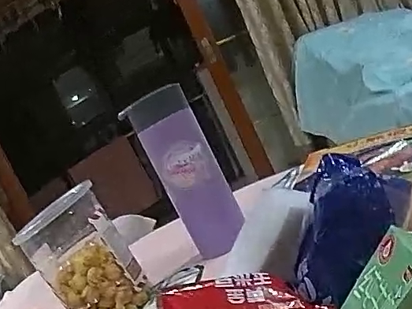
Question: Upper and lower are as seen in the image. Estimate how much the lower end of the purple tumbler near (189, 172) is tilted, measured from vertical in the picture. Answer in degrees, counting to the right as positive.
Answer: 24

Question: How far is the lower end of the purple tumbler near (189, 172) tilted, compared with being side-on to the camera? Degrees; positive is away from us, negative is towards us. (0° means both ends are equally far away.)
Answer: 3

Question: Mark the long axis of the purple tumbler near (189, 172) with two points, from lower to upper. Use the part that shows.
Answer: (226, 253) and (154, 91)

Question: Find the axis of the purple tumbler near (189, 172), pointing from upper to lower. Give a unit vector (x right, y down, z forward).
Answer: [0.41, 0.91, 0.03]

